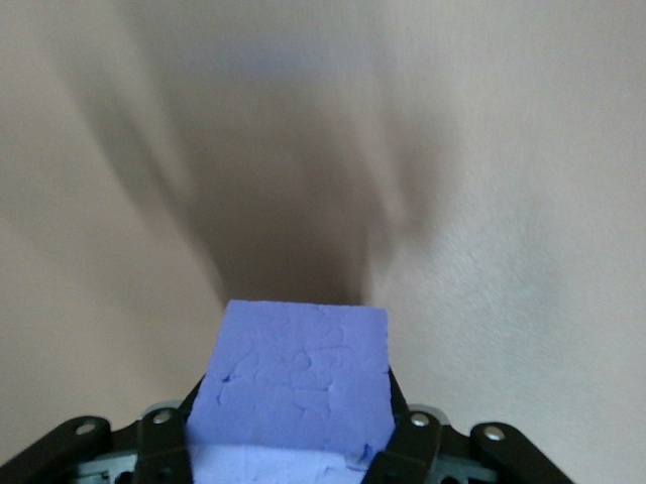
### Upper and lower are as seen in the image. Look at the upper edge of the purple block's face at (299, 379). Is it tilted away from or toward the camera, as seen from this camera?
Away.

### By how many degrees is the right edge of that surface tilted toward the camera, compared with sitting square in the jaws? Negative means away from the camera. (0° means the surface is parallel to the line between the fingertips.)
-5

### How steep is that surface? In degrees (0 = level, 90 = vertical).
81 deg.

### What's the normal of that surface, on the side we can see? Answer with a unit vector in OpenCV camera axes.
x=0.06, y=-0.82, z=-0.57

